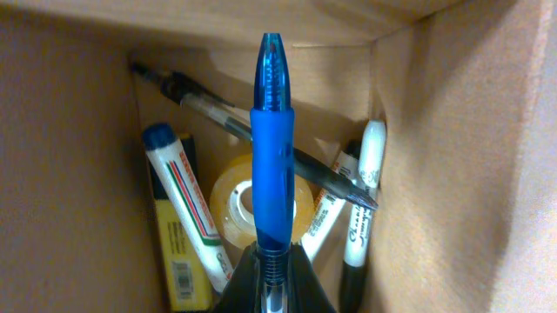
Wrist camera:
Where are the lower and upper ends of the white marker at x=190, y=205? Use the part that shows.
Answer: x=228, y=287 and x=153, y=125
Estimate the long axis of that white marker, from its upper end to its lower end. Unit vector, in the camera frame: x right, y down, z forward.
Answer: x=0.27, y=0.89, z=0.37
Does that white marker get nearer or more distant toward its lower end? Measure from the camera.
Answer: More distant.
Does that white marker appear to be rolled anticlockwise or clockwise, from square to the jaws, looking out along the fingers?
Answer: Anticlockwise.
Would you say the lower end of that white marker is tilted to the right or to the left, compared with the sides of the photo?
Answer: Right.
